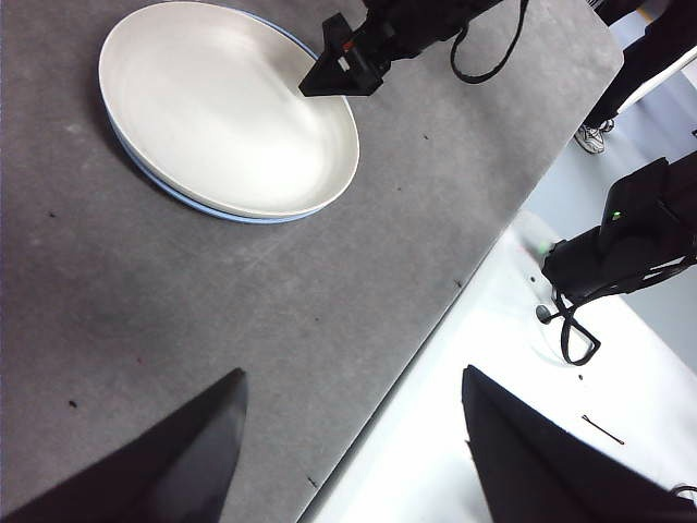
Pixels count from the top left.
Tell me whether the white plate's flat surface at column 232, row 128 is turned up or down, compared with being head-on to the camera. Up
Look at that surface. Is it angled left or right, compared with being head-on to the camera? Right
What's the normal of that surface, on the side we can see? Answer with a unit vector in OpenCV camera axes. [0.48, -0.35, -0.81]
